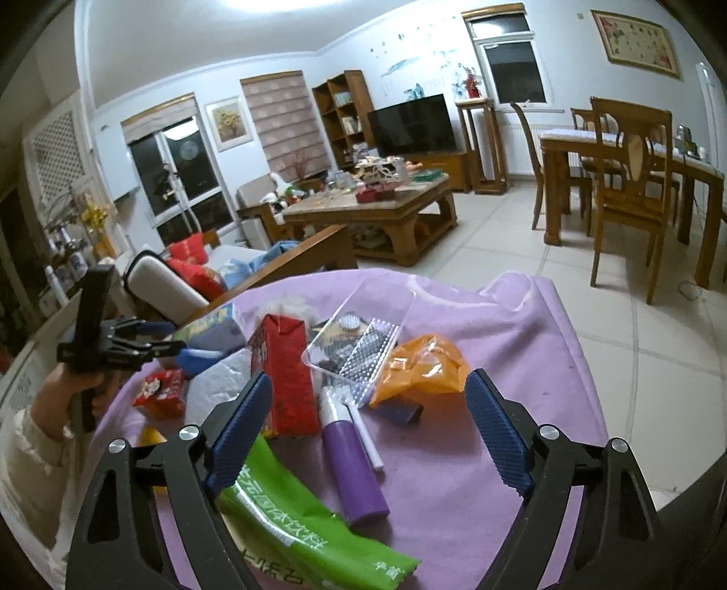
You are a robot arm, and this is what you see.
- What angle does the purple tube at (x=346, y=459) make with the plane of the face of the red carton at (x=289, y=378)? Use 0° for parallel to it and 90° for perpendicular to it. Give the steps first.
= Ends: upper (x=325, y=393); lower (x=370, y=522)
Axis, lower to upper (right, down, forward): x=-0.30, y=-0.46, z=0.84
Other normal: x=0.58, y=-0.55, z=-0.60
Result: 25°
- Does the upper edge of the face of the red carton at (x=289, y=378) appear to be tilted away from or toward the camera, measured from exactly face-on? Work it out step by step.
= Normal (right, down, forward): x=0.58, y=-0.55, z=-0.60
Result: away from the camera
